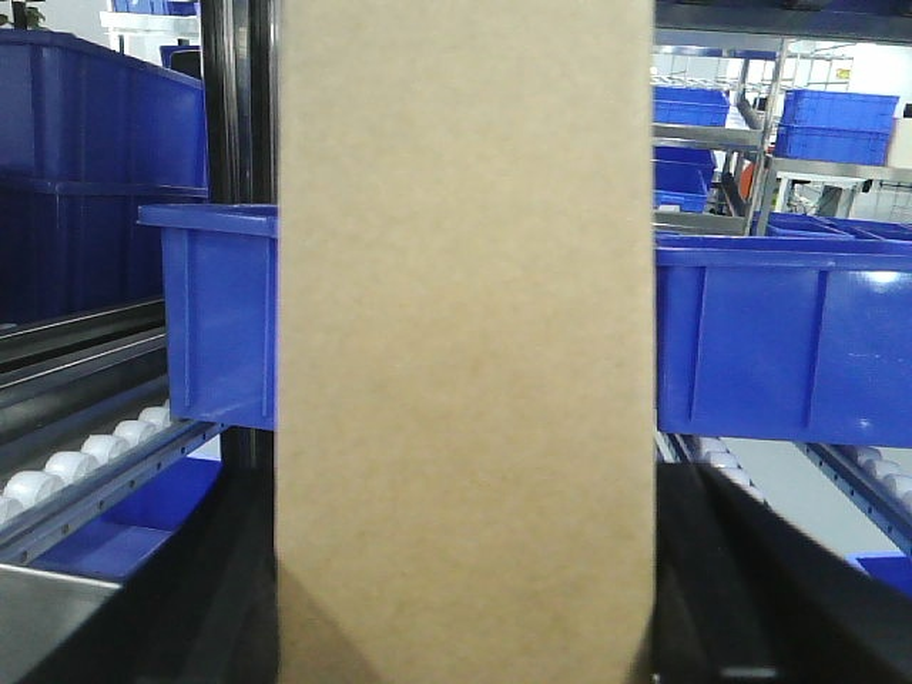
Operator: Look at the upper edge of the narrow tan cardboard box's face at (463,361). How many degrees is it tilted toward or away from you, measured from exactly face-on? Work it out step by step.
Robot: Normal (right, down, forward): (-0.04, 0.05, -1.00)
Result: Toward me by 4 deg.
